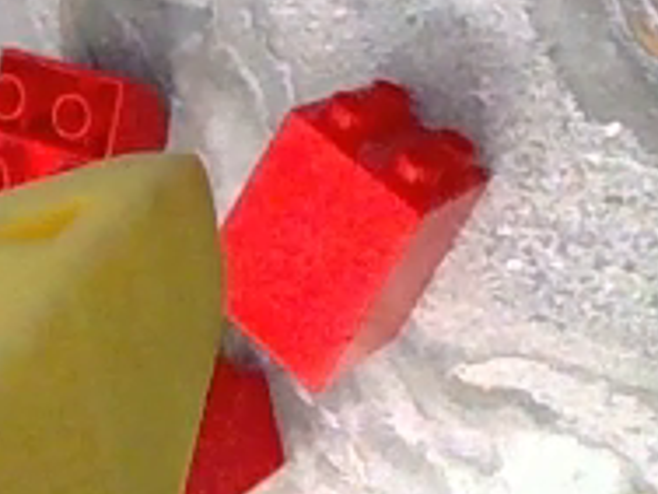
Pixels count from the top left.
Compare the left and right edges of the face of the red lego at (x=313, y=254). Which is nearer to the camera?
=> the right edge
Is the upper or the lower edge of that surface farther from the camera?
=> the lower edge
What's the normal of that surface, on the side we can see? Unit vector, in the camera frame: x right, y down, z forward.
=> (-0.47, 0.22, -0.85)
